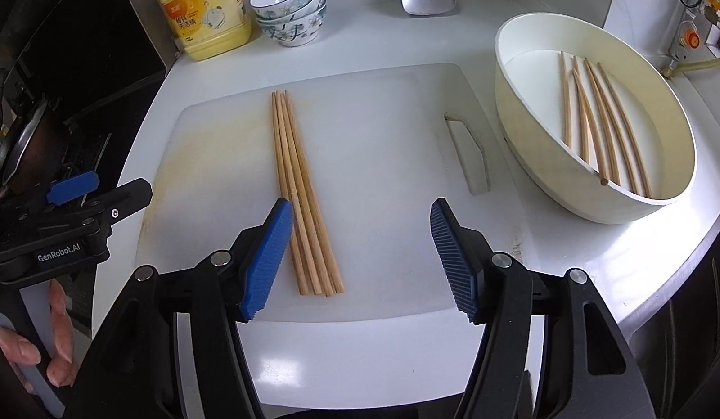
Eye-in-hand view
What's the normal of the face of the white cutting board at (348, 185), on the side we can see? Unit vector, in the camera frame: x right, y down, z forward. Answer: [-0.12, -0.40, -0.91]
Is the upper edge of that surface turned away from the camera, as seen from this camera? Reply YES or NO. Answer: YES
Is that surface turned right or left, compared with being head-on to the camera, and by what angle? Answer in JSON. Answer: {"direction": "left", "degrees": 10}
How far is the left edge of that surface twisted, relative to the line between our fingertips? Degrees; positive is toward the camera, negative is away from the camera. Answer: -7
